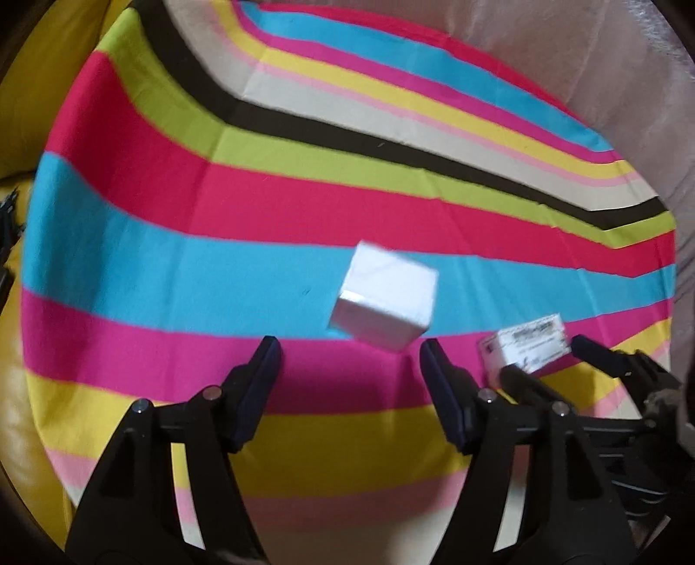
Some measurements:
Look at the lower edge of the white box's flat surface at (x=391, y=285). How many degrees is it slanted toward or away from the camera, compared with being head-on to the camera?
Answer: 27 degrees toward
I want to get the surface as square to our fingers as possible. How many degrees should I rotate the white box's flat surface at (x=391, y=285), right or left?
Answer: turn it 14 degrees left
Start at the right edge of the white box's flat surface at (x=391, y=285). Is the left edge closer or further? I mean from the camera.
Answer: closer
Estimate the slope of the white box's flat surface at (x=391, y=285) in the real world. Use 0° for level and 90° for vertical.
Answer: 4 degrees
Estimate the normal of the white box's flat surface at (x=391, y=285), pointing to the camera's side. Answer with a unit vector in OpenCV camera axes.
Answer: [0.18, -0.44, -0.88]
